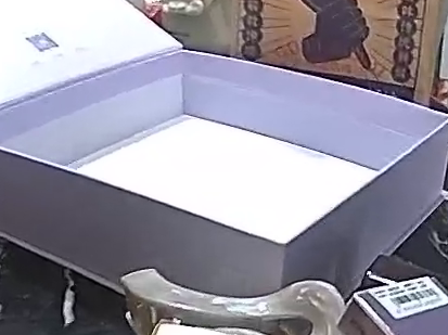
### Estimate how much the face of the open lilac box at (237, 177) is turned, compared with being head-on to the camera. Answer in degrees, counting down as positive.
-65

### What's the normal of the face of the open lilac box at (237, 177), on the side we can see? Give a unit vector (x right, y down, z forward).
(0.03, -0.91, -0.41)

